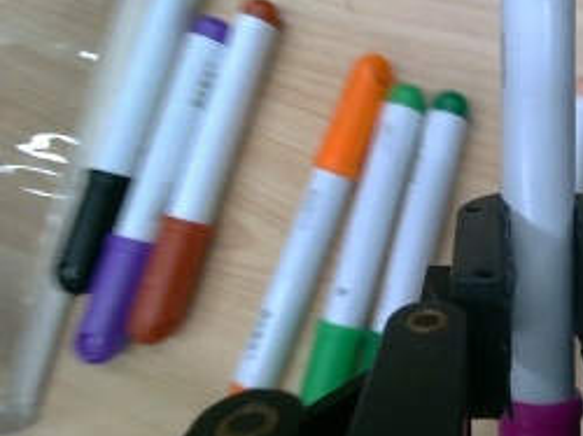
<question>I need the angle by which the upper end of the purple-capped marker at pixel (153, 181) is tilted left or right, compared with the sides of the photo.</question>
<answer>20° right</answer>
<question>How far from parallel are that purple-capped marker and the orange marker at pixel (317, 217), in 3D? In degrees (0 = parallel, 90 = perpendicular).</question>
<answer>4°</answer>
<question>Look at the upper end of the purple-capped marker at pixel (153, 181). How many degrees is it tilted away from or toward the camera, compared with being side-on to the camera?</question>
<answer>1° toward</answer>
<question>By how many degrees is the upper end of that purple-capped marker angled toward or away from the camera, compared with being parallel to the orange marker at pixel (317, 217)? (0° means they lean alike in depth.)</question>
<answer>3° away</answer>
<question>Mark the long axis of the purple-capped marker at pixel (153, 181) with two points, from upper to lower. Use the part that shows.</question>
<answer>(213, 16) and (88, 362)</answer>
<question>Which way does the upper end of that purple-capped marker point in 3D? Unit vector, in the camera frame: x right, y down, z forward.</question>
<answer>(0.28, -0.96, -0.02)</answer>
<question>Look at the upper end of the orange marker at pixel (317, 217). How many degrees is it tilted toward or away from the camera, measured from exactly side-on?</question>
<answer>3° toward</answer>
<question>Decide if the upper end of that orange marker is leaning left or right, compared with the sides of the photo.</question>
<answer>Right</answer>
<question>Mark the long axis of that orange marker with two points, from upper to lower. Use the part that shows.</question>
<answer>(379, 56) and (250, 394)</answer>
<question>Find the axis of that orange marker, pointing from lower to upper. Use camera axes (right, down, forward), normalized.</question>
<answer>(0.34, -0.94, -0.07)</answer>
